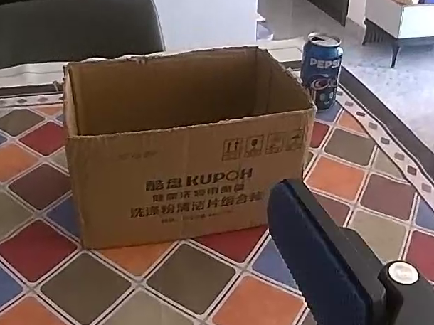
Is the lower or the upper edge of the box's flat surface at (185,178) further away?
lower

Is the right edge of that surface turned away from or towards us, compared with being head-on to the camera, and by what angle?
16 deg away

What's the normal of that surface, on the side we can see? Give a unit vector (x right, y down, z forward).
[0.26, 0.63, -0.73]

